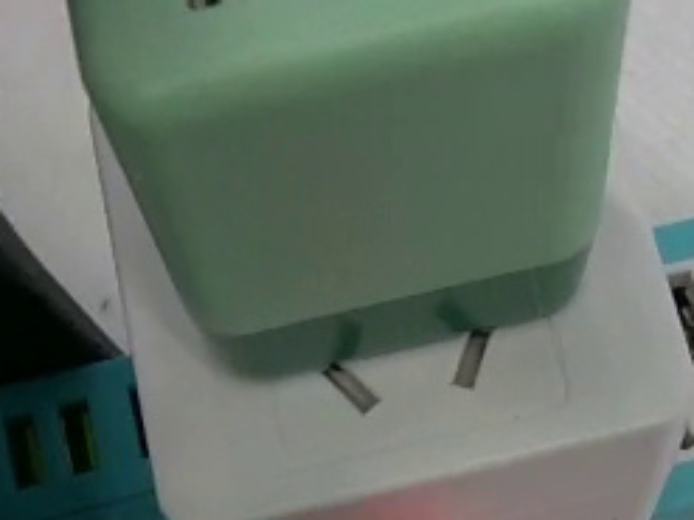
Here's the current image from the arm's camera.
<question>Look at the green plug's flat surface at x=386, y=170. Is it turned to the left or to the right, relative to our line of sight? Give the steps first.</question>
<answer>Normal (right, down, forward): (0.18, 0.77, -0.62)
Result: right</answer>
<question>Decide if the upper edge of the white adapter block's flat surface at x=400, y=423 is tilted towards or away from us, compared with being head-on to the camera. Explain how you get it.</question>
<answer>Normal (right, down, forward): (-0.10, -0.46, -0.88)
Result: away</answer>
